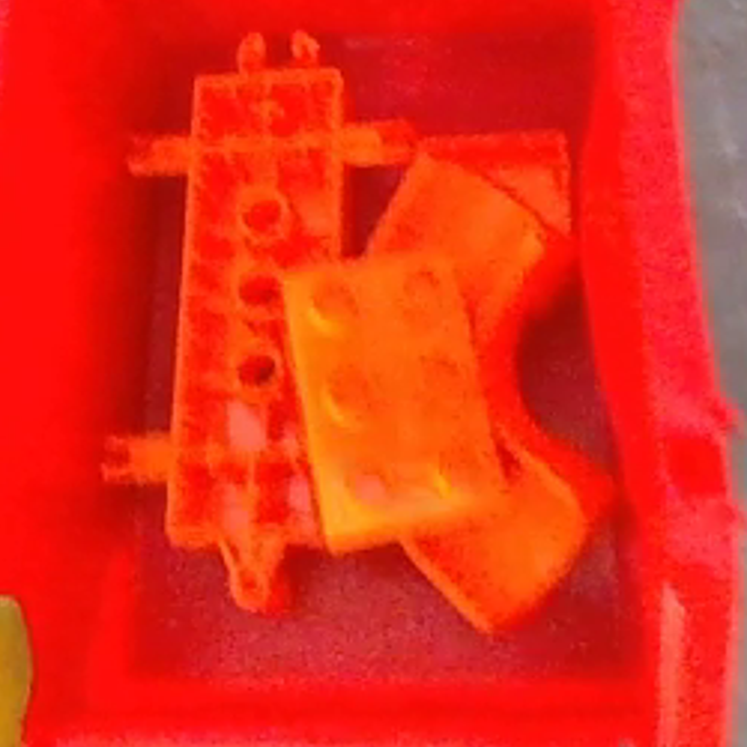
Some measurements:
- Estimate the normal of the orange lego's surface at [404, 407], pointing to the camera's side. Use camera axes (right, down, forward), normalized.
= (0.07, -0.26, -0.96)
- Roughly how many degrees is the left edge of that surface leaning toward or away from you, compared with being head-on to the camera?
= toward by 6°
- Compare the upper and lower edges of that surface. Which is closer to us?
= lower
